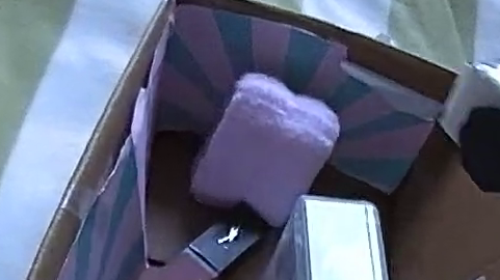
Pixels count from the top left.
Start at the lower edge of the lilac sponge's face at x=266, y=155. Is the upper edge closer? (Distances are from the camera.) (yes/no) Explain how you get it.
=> Normal (right, down, forward): (-0.12, 0.47, -0.88)
Result: yes
